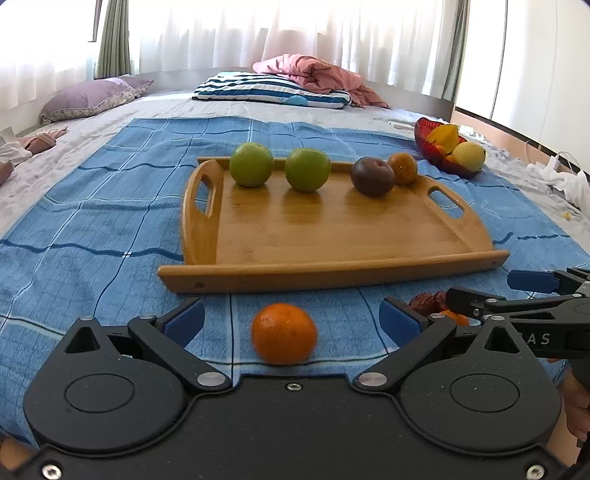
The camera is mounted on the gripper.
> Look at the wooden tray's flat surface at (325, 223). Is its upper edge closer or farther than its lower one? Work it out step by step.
Normal (right, down, forward): [0.12, -0.80, -0.59]
Result: Farther.
